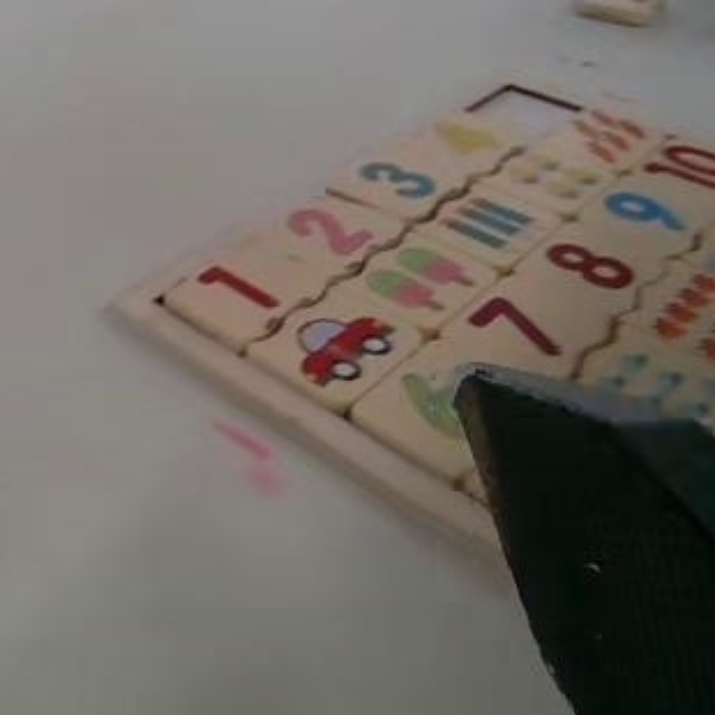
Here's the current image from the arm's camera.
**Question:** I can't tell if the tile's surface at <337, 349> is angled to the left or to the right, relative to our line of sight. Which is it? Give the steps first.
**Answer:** Normal (right, down, forward): [0.17, -0.75, -0.64]
Result: to the right

